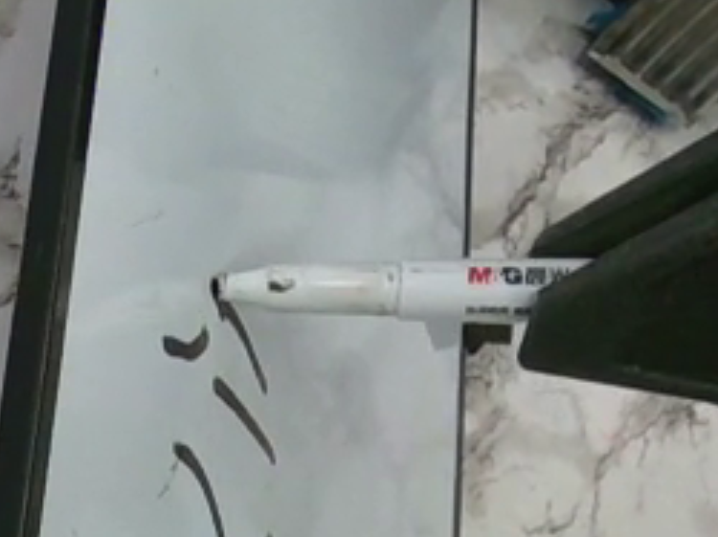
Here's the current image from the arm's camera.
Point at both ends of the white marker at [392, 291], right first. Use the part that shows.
[584, 293] and [213, 290]
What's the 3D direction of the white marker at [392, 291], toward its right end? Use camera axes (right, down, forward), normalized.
x=0.98, y=0.03, z=-0.19
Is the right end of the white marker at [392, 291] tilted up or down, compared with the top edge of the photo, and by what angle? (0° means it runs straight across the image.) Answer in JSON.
{"direction": "down", "degrees": 1}
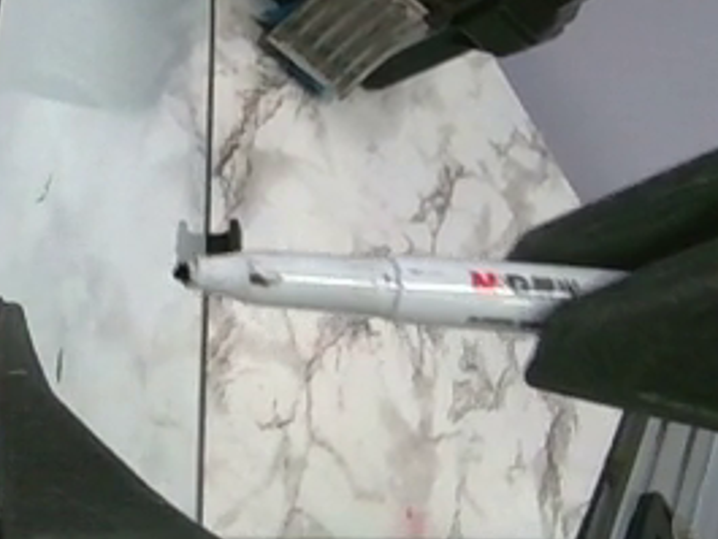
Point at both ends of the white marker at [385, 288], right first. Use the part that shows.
[623, 305] and [177, 274]
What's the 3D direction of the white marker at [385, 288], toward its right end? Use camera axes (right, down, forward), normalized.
x=0.97, y=0.06, z=0.22
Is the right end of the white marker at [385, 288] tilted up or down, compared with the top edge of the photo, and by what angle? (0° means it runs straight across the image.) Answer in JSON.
{"direction": "down", "degrees": 4}
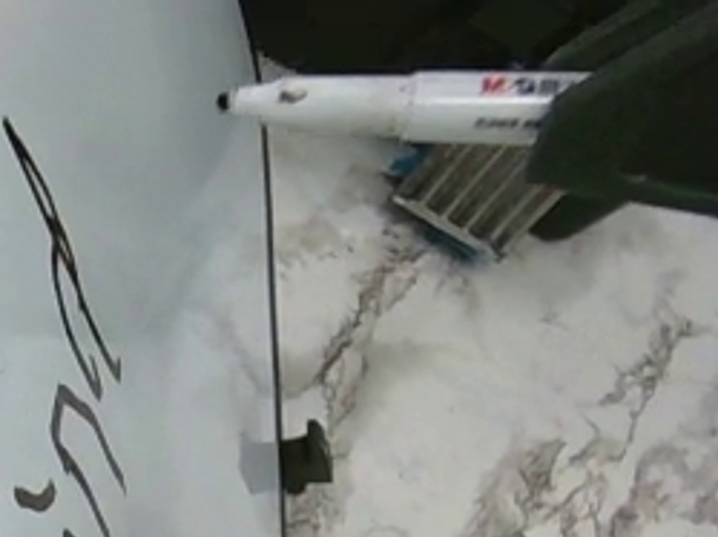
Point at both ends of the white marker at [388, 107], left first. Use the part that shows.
[219, 101] and [572, 113]
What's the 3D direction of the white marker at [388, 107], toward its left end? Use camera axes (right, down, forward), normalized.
x=-0.99, y=-0.12, z=-0.04
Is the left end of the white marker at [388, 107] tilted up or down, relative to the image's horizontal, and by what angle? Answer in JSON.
{"direction": "up", "degrees": 2}
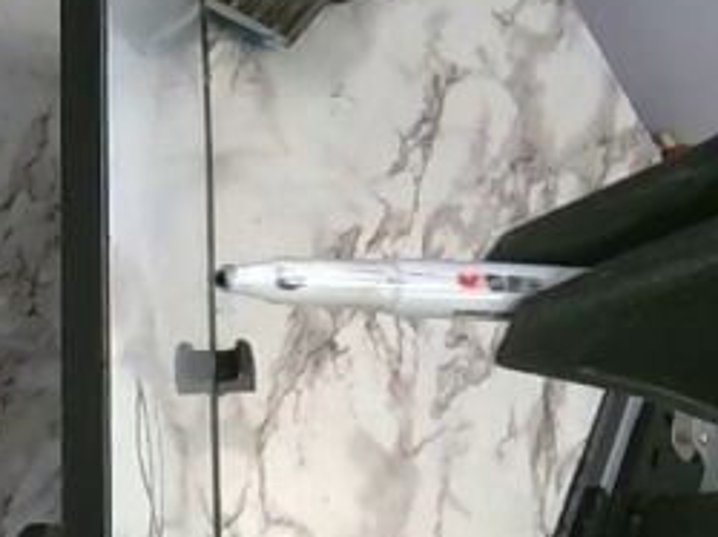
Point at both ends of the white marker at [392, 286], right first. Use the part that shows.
[579, 293] and [216, 280]
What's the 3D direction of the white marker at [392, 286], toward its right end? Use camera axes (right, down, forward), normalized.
x=0.96, y=0.05, z=0.29
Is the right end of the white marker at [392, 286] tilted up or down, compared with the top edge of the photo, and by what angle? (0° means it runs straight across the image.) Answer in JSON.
{"direction": "down", "degrees": 2}
